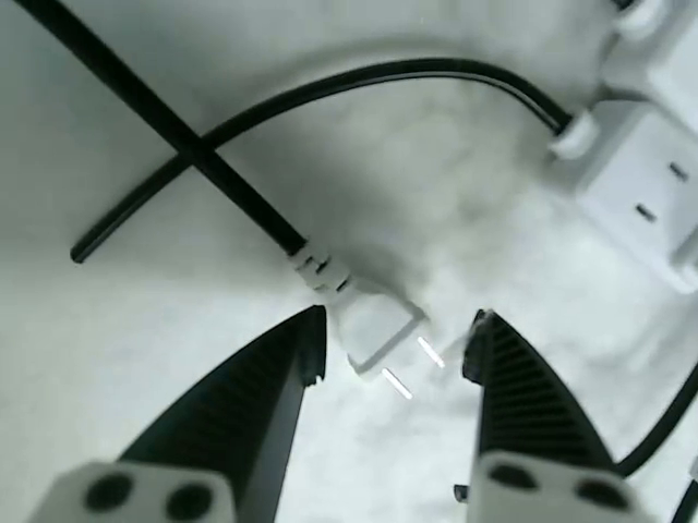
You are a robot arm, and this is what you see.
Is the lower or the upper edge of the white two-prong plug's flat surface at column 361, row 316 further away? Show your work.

Normal (right, down, forward): x=0.24, y=0.27, z=-0.93
Result: lower

